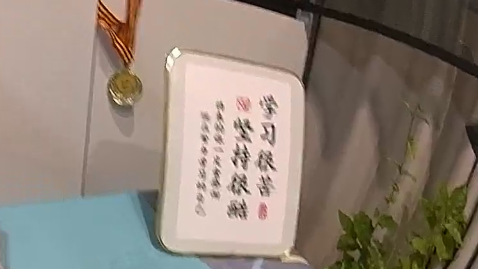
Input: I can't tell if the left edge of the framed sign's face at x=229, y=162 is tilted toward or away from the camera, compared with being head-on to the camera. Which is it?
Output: Toward
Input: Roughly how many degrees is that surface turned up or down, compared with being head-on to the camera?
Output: 0 degrees
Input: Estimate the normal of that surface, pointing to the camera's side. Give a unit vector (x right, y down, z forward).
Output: x=0.44, y=-0.07, z=-0.89
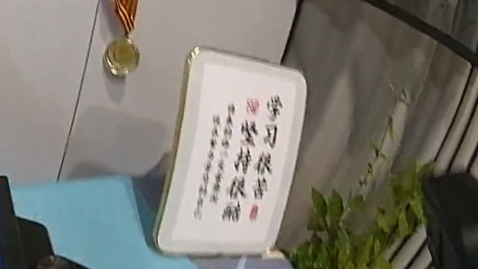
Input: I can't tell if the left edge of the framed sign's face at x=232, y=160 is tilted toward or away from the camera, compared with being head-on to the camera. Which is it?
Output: Toward
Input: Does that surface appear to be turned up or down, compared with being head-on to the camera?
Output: Down
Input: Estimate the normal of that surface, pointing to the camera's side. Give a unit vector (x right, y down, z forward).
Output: x=0.55, y=0.12, z=-0.83
